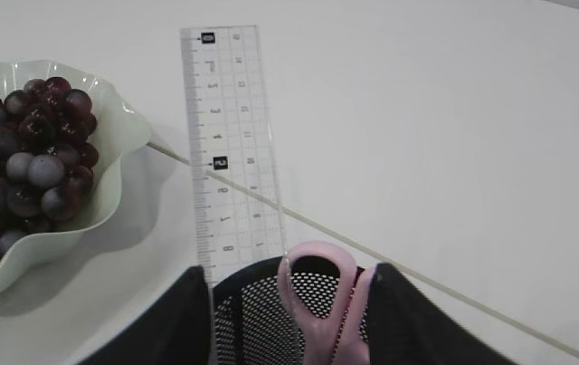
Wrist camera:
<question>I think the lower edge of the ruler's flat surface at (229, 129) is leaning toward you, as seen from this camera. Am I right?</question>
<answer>yes</answer>
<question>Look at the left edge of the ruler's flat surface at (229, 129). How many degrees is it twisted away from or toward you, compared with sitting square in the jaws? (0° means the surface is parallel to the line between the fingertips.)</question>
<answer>toward by 5°</answer>
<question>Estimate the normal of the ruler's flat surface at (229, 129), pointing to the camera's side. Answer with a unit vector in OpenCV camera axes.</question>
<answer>x=0.11, y=-0.27, z=-0.96</answer>
